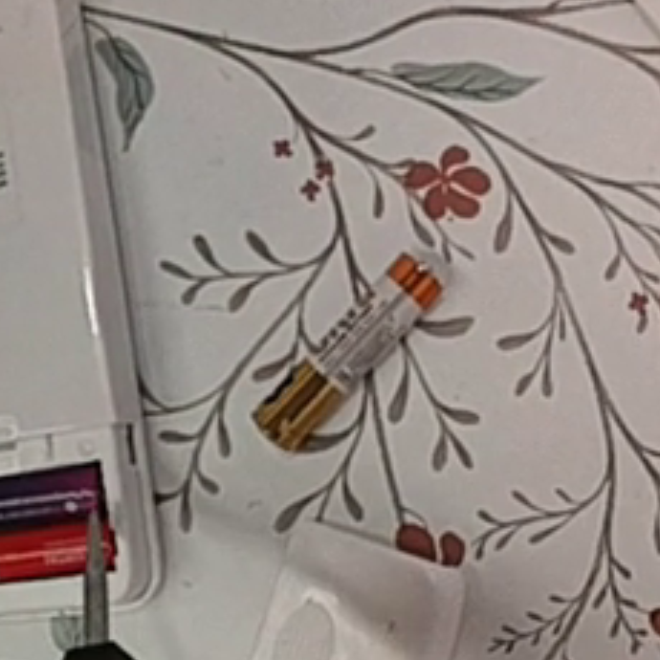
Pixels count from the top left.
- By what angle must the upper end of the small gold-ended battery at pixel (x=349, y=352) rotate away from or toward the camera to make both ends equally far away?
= turn it away from the camera by 4 degrees
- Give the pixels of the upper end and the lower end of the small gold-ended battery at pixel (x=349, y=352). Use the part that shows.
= (x=428, y=268) and (x=269, y=436)
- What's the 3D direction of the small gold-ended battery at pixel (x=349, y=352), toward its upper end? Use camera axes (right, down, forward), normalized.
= x=0.69, y=-0.72, z=-0.06
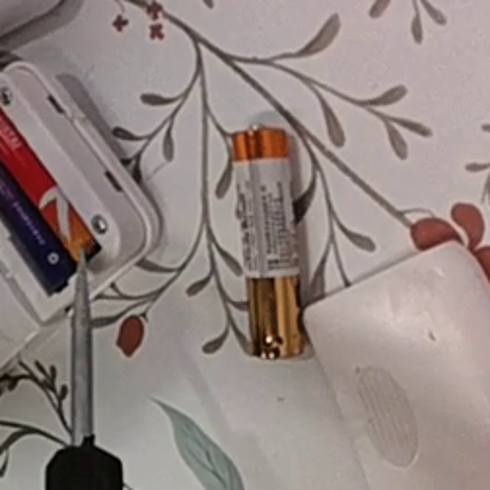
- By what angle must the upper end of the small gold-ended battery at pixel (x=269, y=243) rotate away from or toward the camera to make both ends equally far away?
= turn it away from the camera by 5 degrees
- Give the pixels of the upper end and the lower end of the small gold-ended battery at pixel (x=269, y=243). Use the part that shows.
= (x=257, y=128) and (x=277, y=358)
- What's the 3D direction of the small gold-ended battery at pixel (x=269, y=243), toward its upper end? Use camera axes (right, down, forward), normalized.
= x=-0.08, y=-0.99, z=-0.09
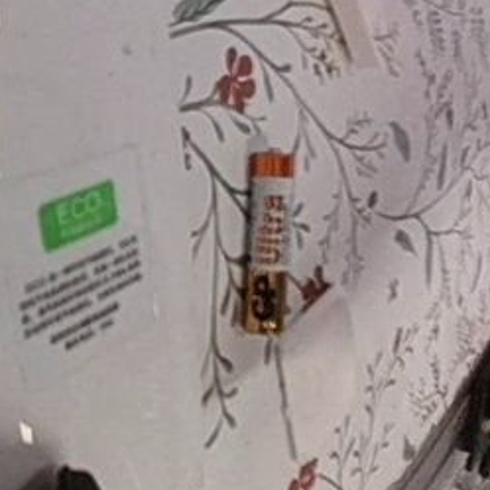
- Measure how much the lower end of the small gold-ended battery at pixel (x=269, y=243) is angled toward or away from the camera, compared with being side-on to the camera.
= away by 5 degrees
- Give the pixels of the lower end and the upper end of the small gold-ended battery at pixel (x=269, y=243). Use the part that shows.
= (x=262, y=334) and (x=272, y=152)
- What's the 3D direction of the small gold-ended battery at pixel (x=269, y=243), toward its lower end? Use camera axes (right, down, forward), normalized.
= x=-0.05, y=1.00, z=0.09
